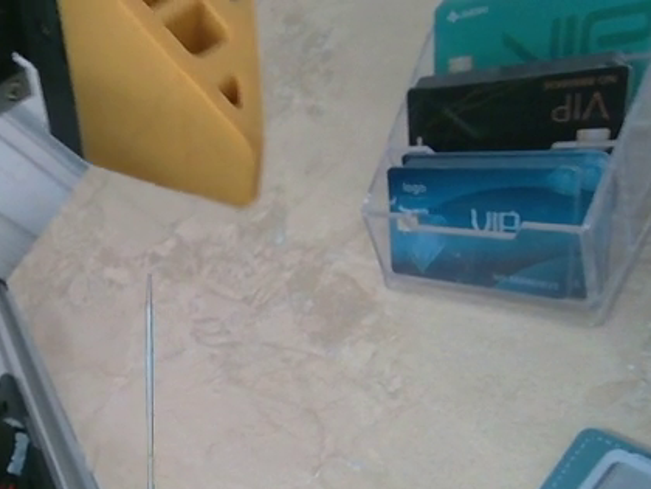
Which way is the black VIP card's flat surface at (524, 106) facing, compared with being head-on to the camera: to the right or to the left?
to the left
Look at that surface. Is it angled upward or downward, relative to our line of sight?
downward
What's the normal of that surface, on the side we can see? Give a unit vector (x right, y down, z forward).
x=-0.66, y=0.29, z=-0.70
